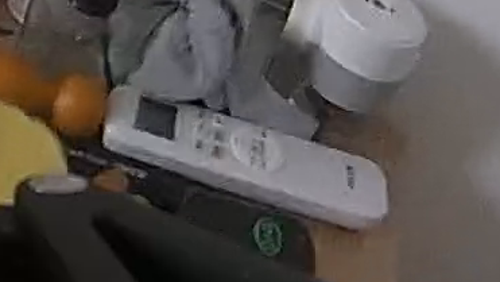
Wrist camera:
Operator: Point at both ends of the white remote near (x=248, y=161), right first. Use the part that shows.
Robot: (x=390, y=207) and (x=104, y=113)
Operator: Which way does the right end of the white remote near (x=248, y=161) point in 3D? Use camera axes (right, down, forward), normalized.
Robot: [0.92, 0.31, 0.25]
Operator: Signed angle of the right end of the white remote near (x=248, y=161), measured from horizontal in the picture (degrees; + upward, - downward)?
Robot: -18
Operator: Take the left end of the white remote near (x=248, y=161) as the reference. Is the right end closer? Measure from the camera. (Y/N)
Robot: N
